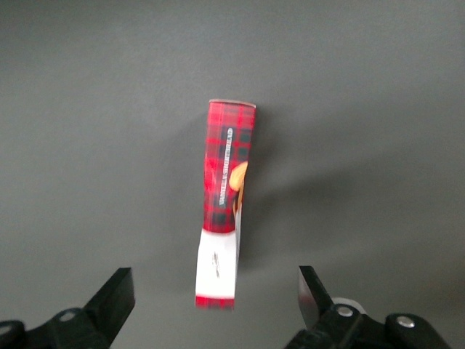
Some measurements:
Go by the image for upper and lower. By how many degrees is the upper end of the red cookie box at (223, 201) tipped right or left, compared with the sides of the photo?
right by 6 degrees
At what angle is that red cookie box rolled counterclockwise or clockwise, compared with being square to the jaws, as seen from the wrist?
clockwise by 7 degrees
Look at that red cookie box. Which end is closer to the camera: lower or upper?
the upper end
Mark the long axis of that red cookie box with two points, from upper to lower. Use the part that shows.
(233, 101) and (212, 307)
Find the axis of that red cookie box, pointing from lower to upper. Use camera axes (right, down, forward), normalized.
(0.11, -0.96, -0.24)
